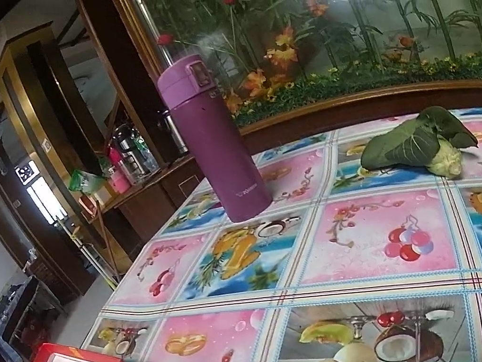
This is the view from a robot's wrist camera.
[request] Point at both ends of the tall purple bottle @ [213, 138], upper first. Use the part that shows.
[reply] [173, 63] and [256, 215]
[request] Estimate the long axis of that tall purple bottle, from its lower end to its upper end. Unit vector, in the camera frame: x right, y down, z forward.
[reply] (-0.45, -0.83, -0.32)
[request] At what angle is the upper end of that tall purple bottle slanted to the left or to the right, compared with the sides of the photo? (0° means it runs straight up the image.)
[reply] 28 deg left
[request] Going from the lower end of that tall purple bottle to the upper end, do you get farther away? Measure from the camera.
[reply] no
